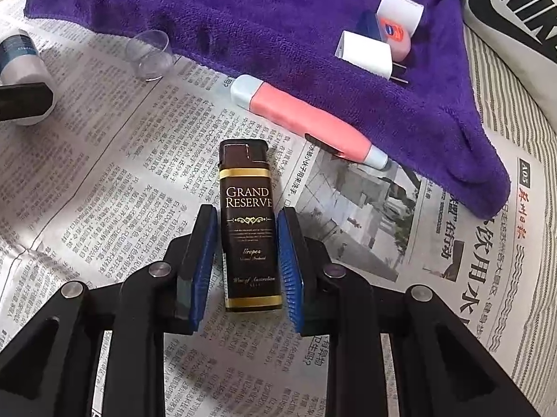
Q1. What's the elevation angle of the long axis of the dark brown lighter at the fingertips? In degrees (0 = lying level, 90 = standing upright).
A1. 3°

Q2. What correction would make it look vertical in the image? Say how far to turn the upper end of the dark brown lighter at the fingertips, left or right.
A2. turn it 2° right

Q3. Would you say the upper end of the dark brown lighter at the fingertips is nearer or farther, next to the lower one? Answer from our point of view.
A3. farther

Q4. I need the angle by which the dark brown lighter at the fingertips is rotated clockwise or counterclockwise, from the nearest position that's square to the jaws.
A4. 2° counterclockwise

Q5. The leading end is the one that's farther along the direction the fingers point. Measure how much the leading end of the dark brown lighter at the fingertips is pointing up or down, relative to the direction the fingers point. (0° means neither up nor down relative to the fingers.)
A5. 47° up

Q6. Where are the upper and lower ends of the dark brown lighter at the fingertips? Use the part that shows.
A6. column 245, row 138 and column 250, row 311

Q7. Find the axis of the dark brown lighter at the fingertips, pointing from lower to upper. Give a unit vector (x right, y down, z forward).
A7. [-0.06, -0.97, 0.25]

